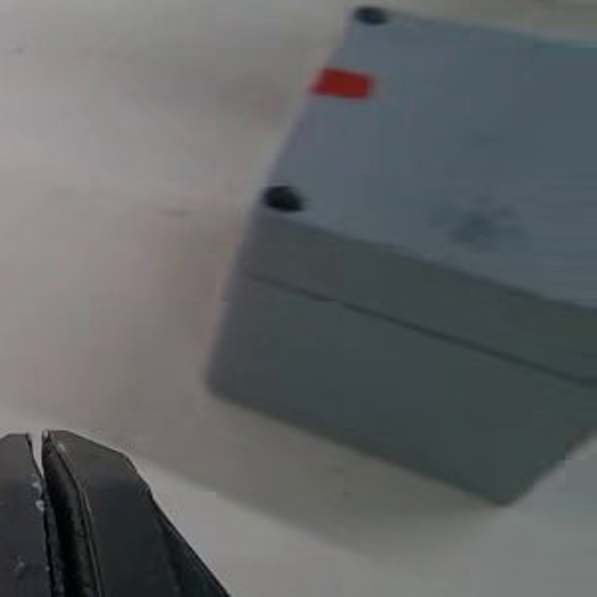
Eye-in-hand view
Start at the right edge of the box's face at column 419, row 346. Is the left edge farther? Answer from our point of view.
yep
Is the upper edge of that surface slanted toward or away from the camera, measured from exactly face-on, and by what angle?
42 degrees toward
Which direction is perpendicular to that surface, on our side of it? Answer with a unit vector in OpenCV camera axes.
x=-0.20, y=0.63, z=-0.75
